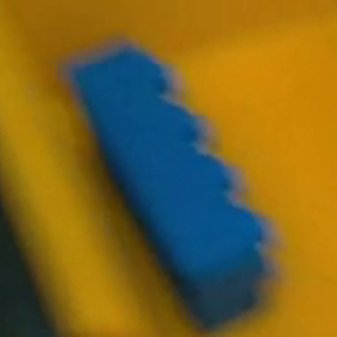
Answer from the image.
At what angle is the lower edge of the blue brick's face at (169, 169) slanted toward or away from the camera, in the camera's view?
37 degrees toward the camera.
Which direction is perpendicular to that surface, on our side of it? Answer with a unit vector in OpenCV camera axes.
(-0.12, -0.59, -0.80)
